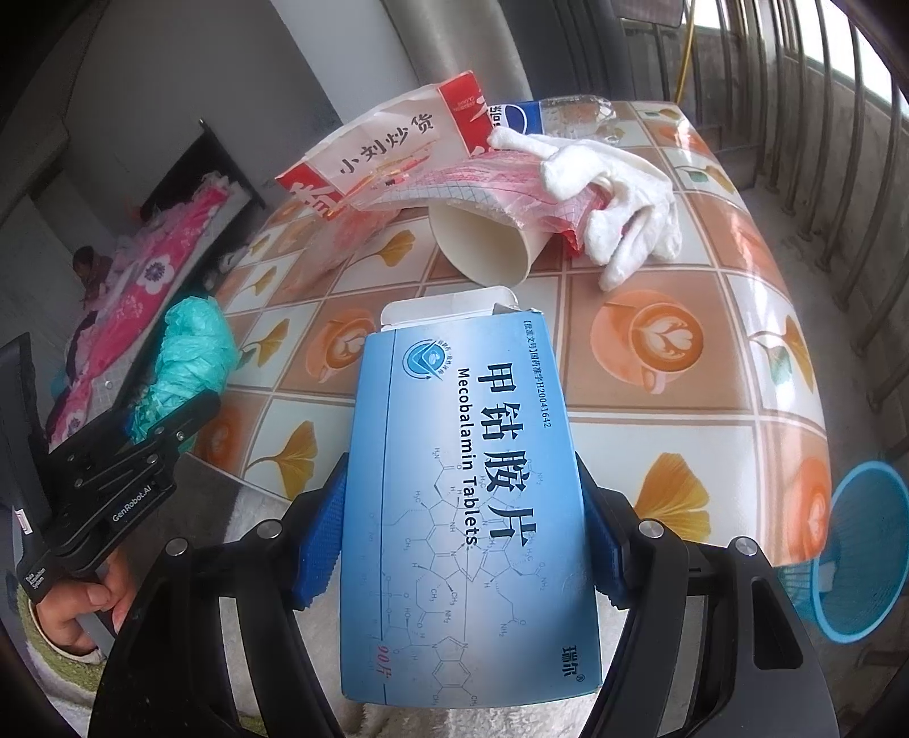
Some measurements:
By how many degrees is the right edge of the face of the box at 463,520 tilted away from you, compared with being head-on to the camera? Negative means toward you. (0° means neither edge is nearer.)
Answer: -7
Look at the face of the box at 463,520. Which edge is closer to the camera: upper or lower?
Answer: lower
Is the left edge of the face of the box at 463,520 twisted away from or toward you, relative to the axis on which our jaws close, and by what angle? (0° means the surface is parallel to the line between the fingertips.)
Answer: away by 7°
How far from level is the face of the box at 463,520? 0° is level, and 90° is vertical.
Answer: 12°
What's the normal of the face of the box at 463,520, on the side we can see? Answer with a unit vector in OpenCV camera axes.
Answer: [-0.14, -0.59, -0.80]
